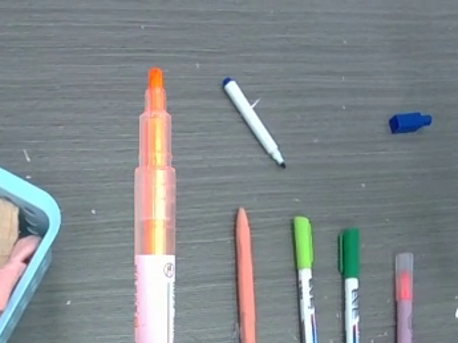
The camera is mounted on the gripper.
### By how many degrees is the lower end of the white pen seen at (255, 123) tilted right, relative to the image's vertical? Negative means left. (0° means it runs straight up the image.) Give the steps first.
Ends: lower (283, 167); upper (225, 78)
Result: 34

